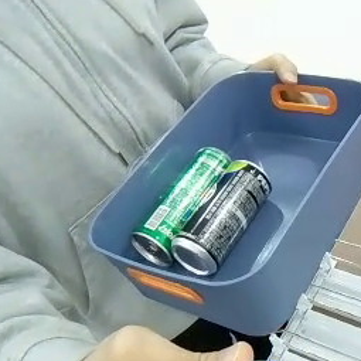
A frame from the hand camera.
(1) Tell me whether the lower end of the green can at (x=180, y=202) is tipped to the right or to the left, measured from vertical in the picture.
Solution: To the left.
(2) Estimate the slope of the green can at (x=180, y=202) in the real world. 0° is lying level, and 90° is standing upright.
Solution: 0°.
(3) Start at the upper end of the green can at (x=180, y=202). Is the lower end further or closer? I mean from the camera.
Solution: Closer.
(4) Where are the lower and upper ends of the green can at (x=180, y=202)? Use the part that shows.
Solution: (x=141, y=256) and (x=220, y=150)
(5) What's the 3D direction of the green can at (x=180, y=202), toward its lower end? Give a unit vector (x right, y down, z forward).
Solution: [-0.55, 0.72, -0.42]
